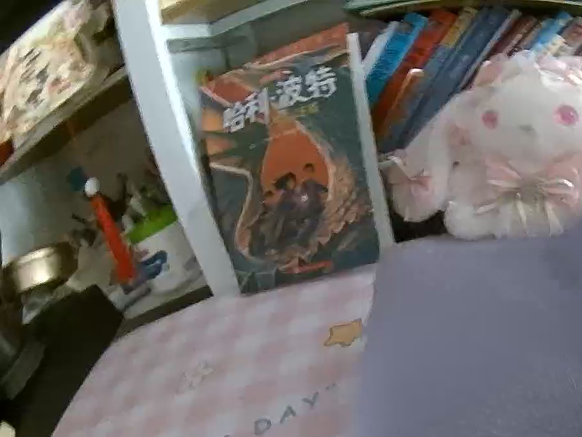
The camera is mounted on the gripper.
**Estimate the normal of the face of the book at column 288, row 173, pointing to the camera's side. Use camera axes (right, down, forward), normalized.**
[-0.50, 0.14, -0.85]

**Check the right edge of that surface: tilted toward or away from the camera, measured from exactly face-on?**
Toward.

